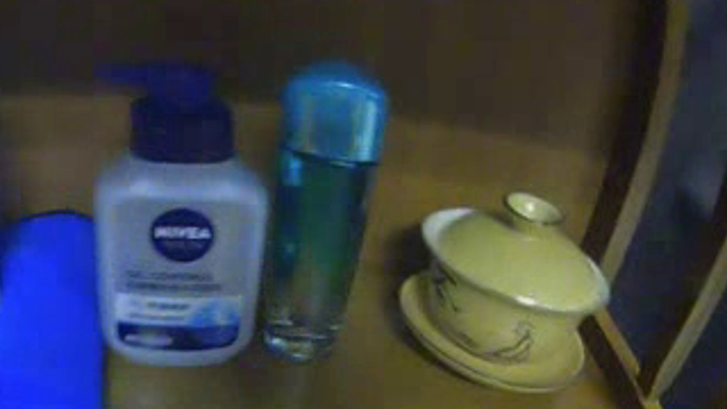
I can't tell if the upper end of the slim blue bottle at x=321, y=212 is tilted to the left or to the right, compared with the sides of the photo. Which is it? to the right
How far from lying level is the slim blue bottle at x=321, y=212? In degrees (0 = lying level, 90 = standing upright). 89 degrees
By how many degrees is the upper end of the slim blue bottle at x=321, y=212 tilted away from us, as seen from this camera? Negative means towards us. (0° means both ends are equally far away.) -31
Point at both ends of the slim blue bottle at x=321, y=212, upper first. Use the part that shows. x=338, y=63 and x=293, y=361
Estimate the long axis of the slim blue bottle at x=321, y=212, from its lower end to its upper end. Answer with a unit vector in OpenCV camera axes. (0.18, -0.87, -0.46)
